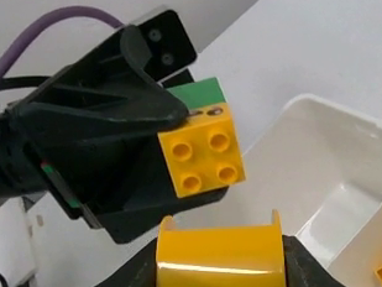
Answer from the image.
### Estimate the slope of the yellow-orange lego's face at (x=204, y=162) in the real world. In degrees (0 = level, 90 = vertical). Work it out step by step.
Normal (right, down, forward): x=-0.03, y=0.34, z=-0.94
Up: x=-0.56, y=-0.62, z=-0.54
Result: 72 degrees

